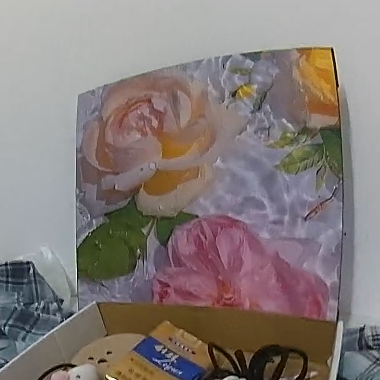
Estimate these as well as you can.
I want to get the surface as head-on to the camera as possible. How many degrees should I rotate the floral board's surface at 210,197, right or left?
Turn it 25 degrees right

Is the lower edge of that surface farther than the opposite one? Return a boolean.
False

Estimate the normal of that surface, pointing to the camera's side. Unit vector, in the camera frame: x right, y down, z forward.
x=-0.47, y=-0.16, z=-0.87

